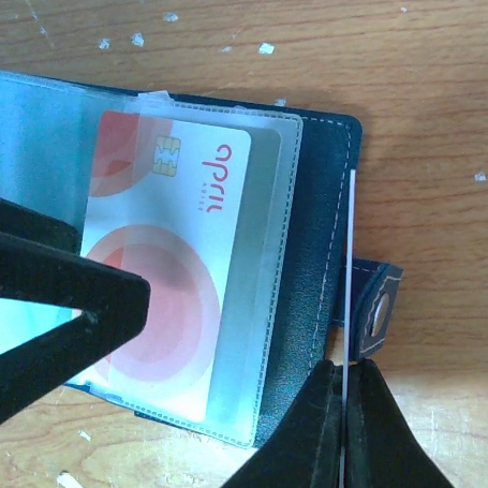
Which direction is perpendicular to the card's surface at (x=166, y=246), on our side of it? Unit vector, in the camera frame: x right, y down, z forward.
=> [-0.45, 0.07, -0.89]
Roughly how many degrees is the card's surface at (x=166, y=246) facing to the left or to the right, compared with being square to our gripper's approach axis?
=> 13° left
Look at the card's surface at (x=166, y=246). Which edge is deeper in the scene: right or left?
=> Left
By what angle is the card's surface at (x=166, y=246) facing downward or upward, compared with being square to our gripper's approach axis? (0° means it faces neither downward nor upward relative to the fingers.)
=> 25° up
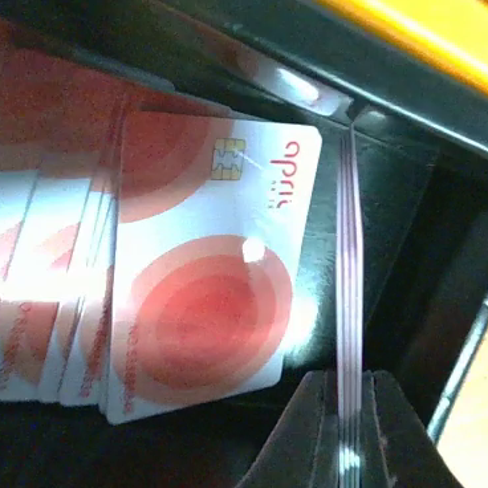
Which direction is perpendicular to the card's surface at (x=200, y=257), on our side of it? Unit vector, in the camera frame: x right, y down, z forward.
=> [0.31, 0.33, -0.89]
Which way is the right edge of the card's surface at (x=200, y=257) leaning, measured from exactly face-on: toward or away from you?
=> Away
